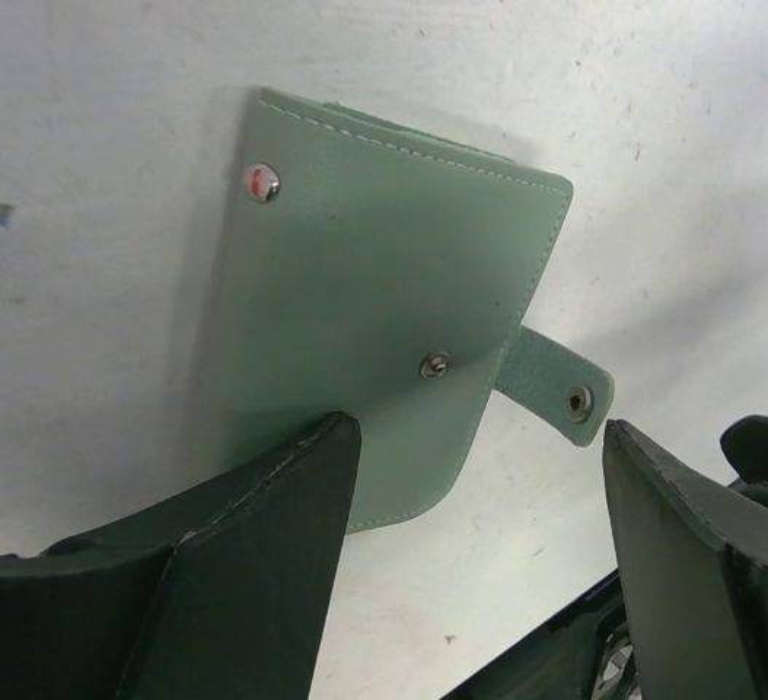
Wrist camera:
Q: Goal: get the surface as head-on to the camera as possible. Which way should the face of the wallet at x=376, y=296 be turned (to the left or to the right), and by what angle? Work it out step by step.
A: Normal (right, down, forward): x=0.44, y=0.49, z=-0.75
Result: turn it left by 29 deg
